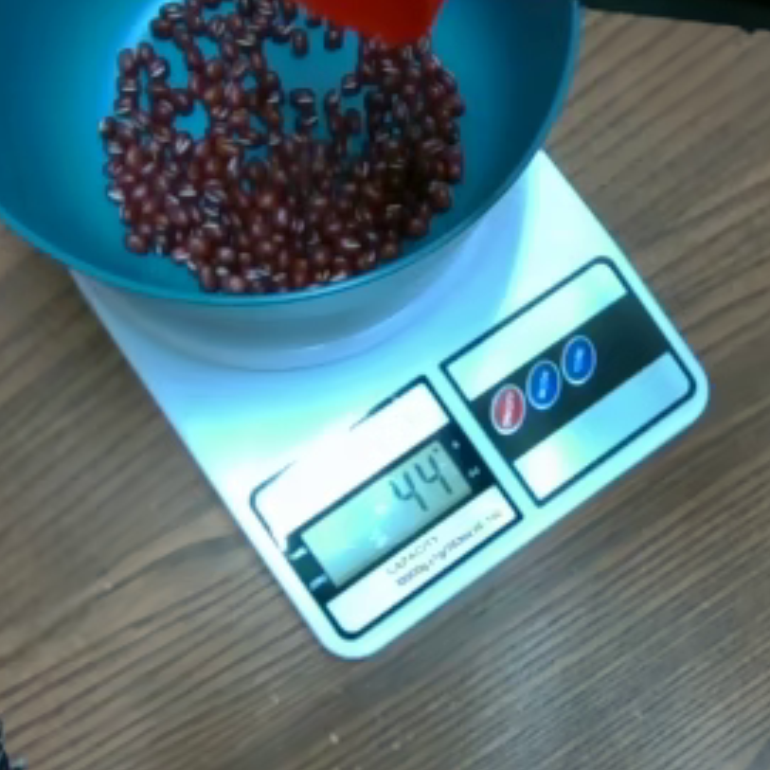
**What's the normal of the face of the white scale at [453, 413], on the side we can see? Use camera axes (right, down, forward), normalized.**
[0.04, -0.17, -0.99]

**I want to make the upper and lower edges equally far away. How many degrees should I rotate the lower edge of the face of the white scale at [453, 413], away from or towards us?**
turn it away from us by 8 degrees

